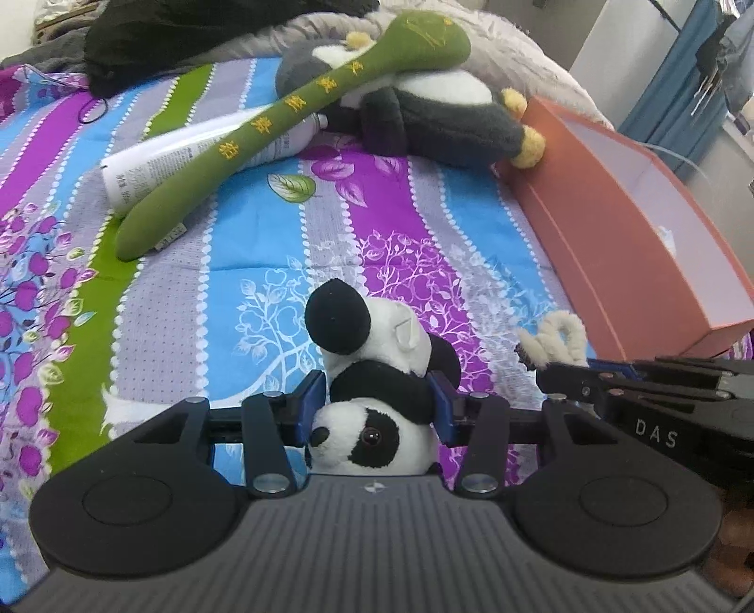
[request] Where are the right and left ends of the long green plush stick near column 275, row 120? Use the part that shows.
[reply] column 458, row 21 and column 119, row 259
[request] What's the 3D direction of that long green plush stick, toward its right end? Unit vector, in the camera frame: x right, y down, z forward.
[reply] [0.66, -0.71, 0.25]
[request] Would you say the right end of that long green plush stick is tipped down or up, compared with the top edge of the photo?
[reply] Up
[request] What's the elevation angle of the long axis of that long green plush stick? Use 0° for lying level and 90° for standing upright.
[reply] 20°
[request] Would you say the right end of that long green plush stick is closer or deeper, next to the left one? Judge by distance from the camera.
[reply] Deeper
